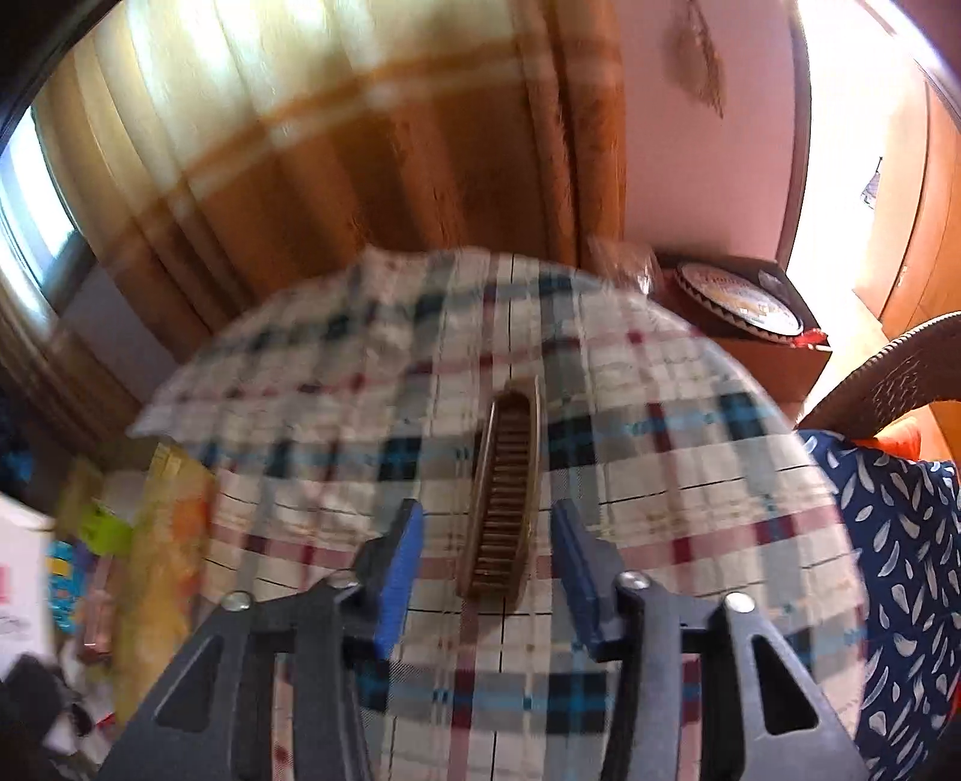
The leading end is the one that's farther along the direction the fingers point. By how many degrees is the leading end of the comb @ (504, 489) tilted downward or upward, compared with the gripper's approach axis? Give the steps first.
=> Ends: upper (519, 376); lower (486, 601)
Axis, lower to upper (right, down, forward): [0.16, -0.79, 0.60]
Fingers: [0.01, -0.19, 0.98]
Result: Up by 42 degrees.
